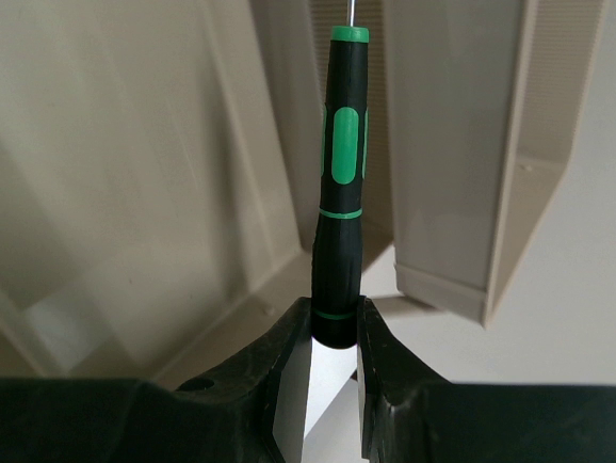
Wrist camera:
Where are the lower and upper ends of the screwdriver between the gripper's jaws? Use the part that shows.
(332, 348) and (352, 0)
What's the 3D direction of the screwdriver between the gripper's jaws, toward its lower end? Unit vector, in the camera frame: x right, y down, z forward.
x=-0.03, y=0.96, z=0.29
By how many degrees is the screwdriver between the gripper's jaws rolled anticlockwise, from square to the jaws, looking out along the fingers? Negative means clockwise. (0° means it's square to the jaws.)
-4
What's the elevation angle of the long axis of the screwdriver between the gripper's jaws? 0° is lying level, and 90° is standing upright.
2°.
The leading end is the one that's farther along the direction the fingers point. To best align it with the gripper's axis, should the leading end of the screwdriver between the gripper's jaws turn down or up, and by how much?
Turn it down by 60°.
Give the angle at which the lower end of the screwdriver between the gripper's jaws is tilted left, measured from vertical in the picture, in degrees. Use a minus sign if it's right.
3
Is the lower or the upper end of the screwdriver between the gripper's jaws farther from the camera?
The lower end.
